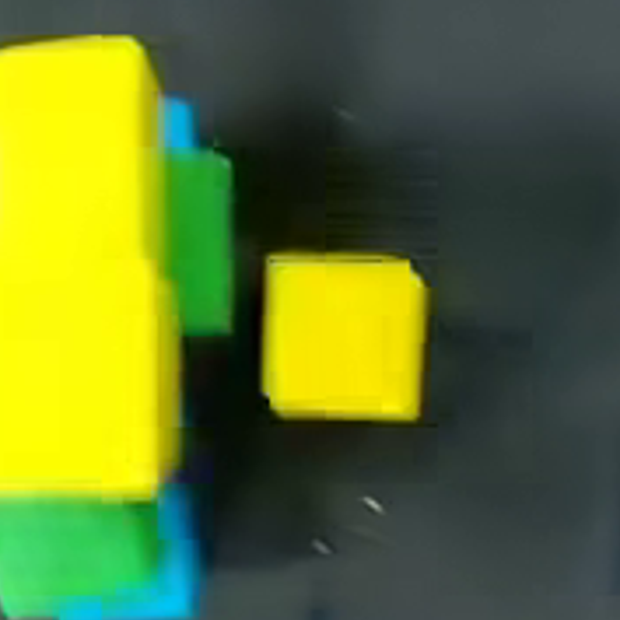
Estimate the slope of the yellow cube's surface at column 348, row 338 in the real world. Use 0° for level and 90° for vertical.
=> 2 degrees
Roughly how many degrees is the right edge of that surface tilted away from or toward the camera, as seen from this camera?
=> 7 degrees away
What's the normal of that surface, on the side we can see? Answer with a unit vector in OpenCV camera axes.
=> [0.08, -0.02, -1.00]
